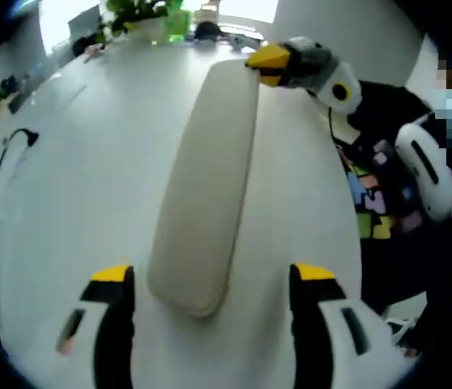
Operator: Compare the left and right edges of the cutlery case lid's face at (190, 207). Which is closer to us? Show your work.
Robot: Normal (right, down, forward): x=-0.18, y=-0.27, z=-0.95
Result: Right
